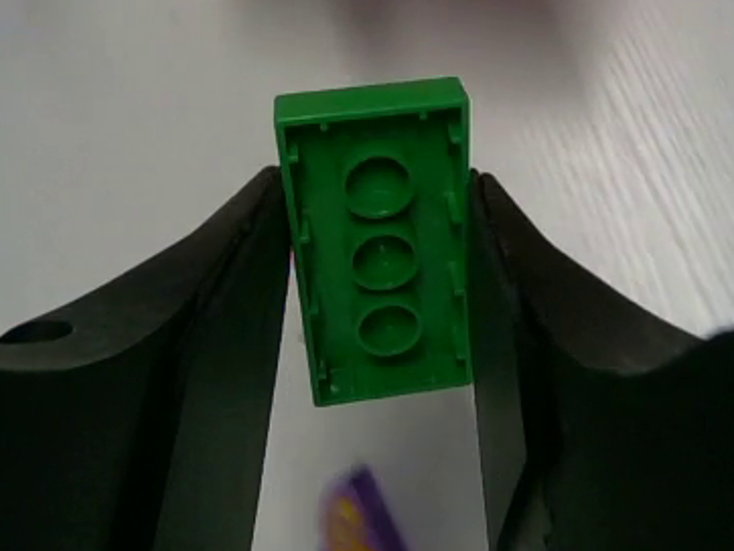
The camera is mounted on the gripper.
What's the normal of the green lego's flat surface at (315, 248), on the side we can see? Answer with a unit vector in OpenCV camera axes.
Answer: x=0.04, y=0.58, z=-0.81
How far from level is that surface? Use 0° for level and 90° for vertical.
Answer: 41 degrees.
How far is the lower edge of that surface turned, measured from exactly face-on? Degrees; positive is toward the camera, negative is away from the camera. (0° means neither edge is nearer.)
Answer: -34
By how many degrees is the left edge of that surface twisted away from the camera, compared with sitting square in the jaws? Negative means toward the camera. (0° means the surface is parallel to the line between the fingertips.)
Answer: -6
